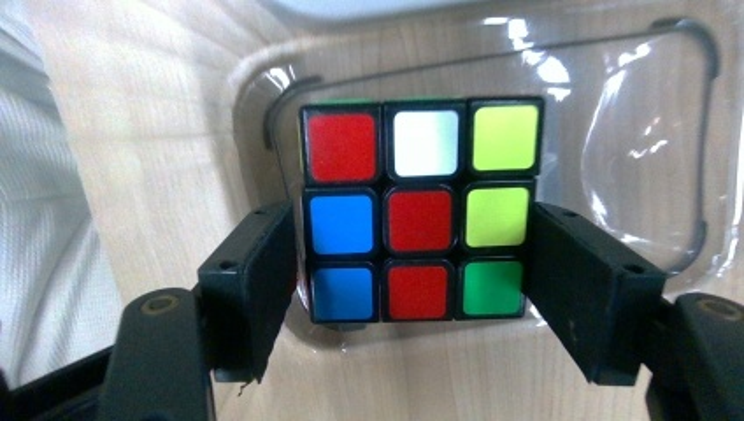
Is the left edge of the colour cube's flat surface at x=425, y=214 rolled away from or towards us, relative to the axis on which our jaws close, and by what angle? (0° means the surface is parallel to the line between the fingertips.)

2 deg towards us

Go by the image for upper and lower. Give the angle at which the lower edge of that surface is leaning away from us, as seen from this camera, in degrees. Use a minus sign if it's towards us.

15

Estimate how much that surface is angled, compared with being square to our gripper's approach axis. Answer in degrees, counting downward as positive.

-4

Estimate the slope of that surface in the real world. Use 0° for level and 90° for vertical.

1 deg

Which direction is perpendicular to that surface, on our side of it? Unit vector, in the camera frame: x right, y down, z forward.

[0.05, 0.25, -0.97]

